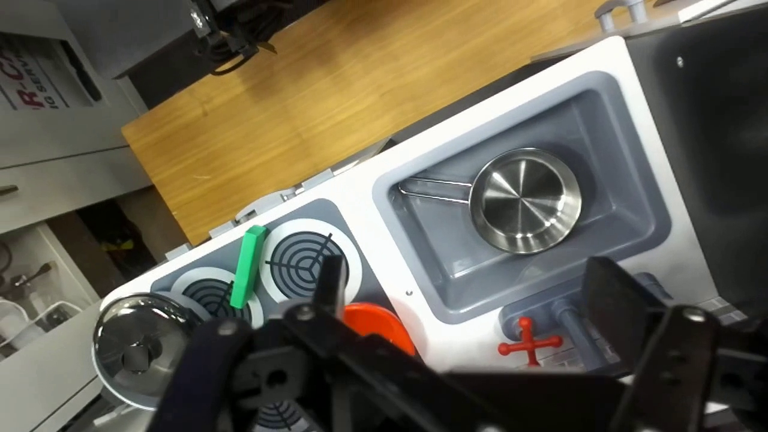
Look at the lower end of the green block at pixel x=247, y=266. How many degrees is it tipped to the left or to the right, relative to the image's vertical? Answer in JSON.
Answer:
{"direction": "left", "degrees": 12}
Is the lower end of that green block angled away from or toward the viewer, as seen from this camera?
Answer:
away
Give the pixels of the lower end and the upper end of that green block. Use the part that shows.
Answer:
x=238, y=308 and x=256, y=225
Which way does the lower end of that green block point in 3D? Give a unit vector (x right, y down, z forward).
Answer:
x=-0.28, y=0.93, z=0.25
